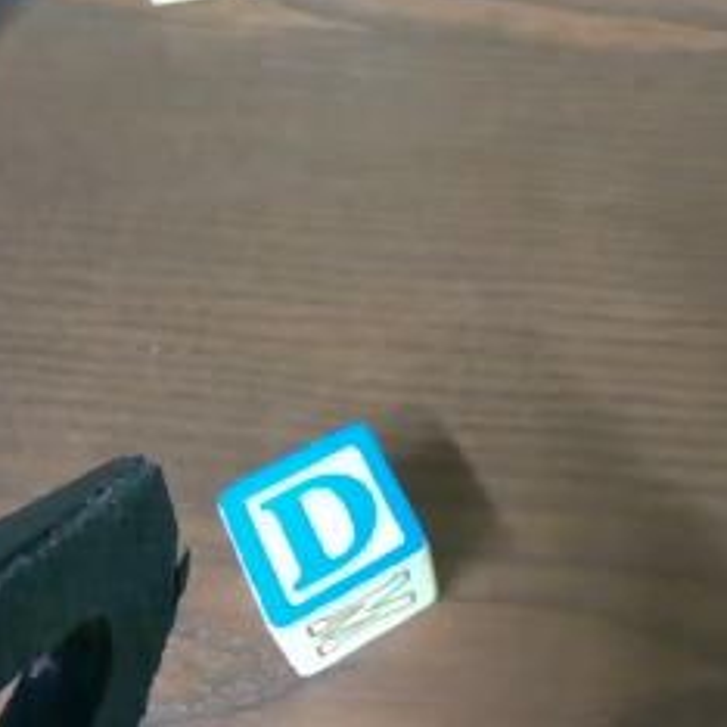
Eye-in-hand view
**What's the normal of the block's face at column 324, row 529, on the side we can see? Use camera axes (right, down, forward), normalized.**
[-0.12, -0.48, -0.87]

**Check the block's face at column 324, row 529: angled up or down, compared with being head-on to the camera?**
up

